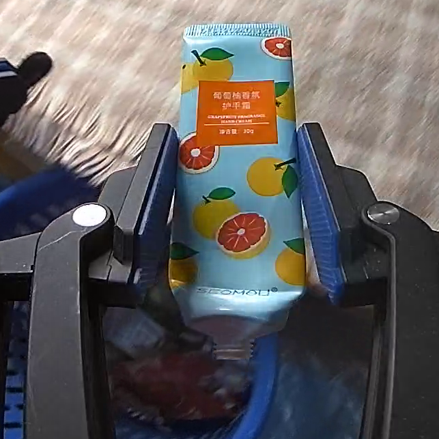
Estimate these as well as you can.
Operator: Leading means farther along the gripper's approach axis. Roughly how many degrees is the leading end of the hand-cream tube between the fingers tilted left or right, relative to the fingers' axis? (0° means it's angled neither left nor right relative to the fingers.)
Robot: 1 degree right
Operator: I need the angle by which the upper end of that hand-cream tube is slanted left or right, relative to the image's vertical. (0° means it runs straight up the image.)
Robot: 1 degree right
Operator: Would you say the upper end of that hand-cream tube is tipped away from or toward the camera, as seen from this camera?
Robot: Away
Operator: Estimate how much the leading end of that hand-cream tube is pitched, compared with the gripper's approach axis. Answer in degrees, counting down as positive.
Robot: -36
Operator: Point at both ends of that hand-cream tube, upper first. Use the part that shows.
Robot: (238, 22) and (232, 354)
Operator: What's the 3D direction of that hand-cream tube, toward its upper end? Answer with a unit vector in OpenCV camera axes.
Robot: [0.03, -0.97, 0.22]
